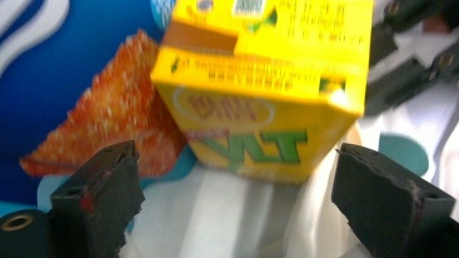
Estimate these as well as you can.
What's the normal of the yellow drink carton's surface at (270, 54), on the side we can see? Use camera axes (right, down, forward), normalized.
[-0.08, -0.34, -0.94]
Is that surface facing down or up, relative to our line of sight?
up
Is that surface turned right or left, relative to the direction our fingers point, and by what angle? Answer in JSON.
{"direction": "left", "degrees": 10}
